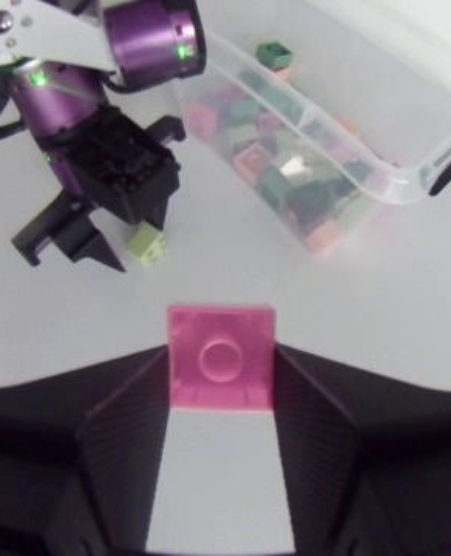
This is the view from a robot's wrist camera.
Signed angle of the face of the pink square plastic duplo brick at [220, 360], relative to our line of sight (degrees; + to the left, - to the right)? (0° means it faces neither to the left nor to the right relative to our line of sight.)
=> 5
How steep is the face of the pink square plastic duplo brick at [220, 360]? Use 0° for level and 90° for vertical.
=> 17 degrees
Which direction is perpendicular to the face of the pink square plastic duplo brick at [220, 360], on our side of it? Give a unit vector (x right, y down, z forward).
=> [-0.07, -0.04, -1.00]
